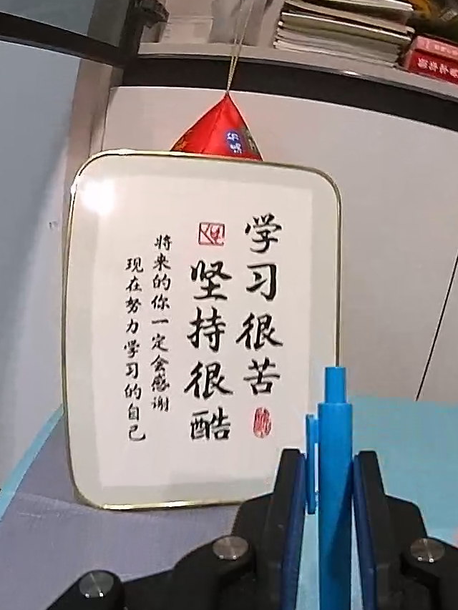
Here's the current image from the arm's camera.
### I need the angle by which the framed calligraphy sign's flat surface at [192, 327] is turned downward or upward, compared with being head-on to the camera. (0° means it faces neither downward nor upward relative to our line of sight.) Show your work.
Normal (right, down, forward): [0.18, -0.07, -0.98]
Result: up by 1 degree

